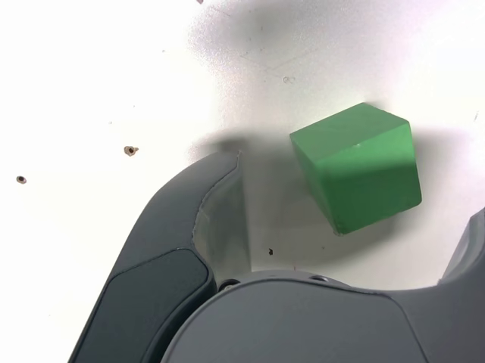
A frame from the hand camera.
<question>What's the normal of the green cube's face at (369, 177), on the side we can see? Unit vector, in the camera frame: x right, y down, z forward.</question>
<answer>x=0.07, y=0.37, z=-0.93</answer>
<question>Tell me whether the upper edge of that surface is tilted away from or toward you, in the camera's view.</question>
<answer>Toward me</answer>
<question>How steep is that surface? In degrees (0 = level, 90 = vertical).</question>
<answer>4°</answer>
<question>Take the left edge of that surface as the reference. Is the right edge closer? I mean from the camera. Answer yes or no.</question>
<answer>No</answer>
